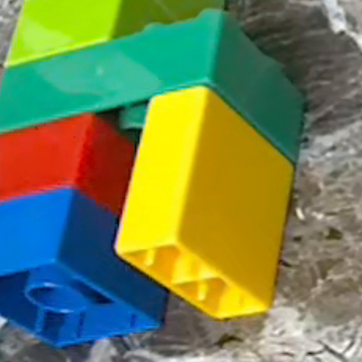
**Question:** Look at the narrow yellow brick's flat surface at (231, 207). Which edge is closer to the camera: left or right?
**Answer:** left

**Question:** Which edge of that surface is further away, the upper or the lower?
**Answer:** upper

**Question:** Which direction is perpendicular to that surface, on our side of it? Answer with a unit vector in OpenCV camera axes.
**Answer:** (0.74, -0.18, -0.65)

